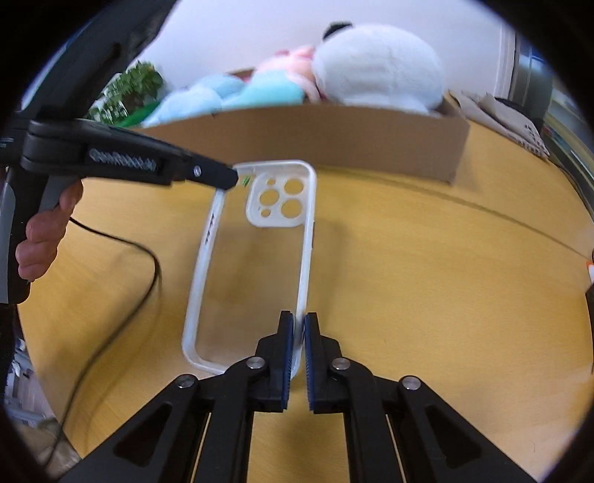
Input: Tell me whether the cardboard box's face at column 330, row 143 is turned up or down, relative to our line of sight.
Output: down
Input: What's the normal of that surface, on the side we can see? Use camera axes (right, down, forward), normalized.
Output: (-0.19, 0.80, -0.57)
